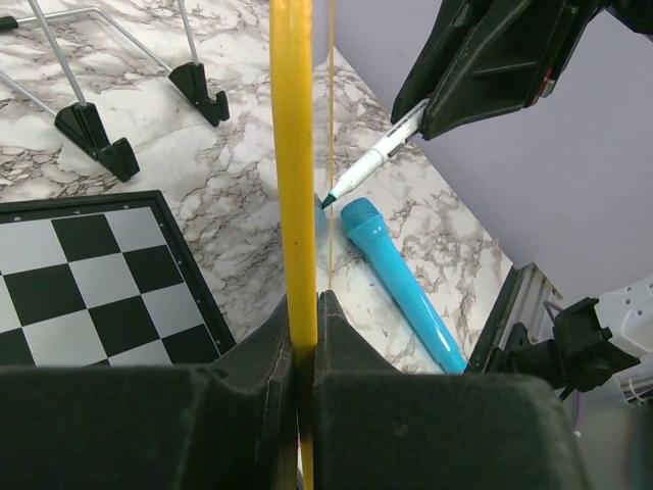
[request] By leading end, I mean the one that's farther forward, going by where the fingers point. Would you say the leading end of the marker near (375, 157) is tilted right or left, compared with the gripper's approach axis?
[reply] right
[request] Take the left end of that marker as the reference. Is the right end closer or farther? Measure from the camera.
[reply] farther
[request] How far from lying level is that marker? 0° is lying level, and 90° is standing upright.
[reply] 30 degrees
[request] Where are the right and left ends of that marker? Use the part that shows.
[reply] (432, 103) and (321, 207)
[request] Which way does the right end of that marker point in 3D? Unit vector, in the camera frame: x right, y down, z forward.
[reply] x=0.66, y=-0.66, z=0.35
